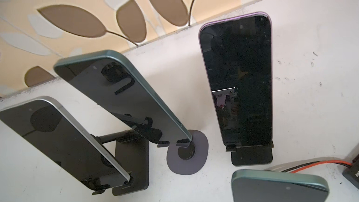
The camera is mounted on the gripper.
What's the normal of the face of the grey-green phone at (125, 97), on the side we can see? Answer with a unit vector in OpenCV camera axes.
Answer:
x=-0.21, y=0.78, z=-0.59
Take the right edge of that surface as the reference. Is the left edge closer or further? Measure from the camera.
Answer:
further
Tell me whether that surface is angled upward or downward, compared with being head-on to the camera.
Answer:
down
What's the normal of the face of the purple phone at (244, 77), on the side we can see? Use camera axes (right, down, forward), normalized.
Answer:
x=-0.32, y=0.45, z=-0.83
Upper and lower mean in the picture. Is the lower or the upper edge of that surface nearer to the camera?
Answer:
upper
